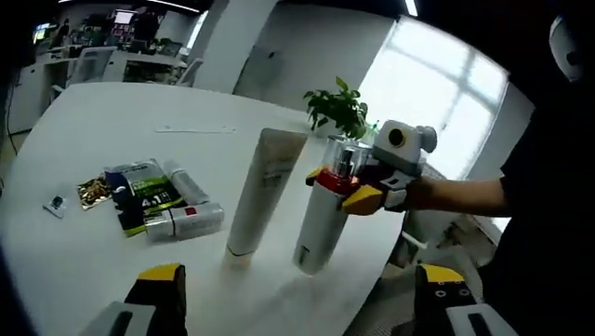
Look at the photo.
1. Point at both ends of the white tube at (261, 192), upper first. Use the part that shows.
(289, 127) and (237, 258)
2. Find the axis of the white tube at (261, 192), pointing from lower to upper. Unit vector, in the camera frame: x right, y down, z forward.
[0.41, -0.84, -0.35]
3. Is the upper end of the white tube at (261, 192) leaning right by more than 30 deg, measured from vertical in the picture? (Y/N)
N
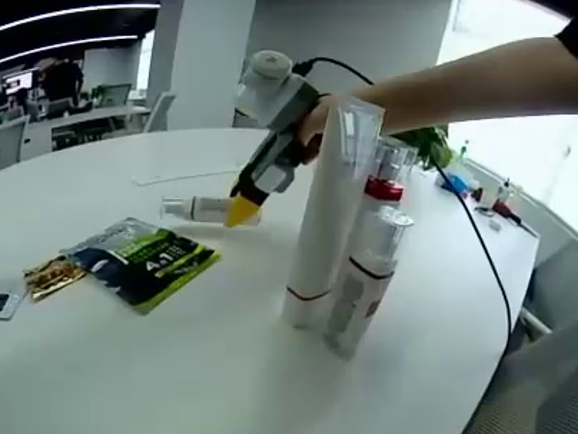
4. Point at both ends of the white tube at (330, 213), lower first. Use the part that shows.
(297, 327) and (361, 100)
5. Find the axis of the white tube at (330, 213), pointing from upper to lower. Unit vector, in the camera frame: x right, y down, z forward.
[-0.20, 0.91, 0.36]
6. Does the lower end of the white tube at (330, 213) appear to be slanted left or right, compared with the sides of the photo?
left
